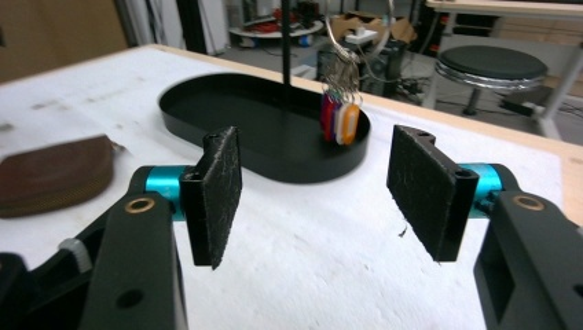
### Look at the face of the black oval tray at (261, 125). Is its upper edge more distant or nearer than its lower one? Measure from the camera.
More distant

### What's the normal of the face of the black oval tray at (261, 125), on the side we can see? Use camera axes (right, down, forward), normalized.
x=-0.02, y=-0.80, z=-0.61

